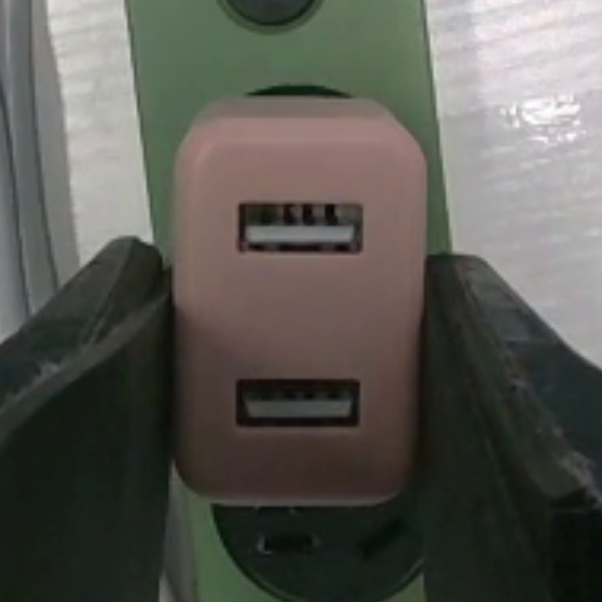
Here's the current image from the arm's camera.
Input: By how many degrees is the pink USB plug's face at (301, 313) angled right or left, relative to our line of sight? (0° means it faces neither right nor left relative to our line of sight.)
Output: 2 deg right
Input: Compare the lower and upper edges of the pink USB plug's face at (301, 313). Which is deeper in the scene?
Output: lower
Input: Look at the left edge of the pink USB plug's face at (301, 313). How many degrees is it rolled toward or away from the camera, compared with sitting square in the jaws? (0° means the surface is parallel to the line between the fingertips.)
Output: 3 deg toward
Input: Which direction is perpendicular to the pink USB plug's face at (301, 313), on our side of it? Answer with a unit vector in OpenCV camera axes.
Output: (0.04, 0.21, -0.98)
